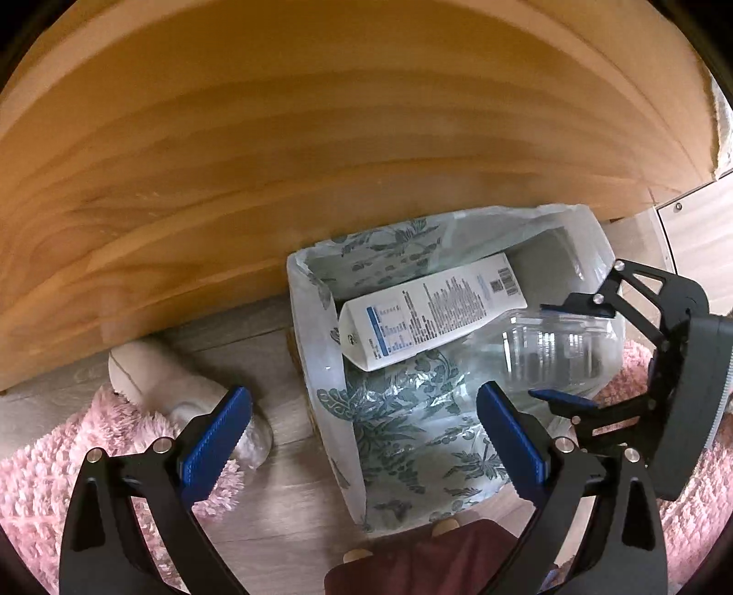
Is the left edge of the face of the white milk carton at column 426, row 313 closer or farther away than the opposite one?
Closer.
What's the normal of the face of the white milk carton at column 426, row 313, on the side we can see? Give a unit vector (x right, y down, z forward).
x=0.09, y=-0.23, z=-0.97
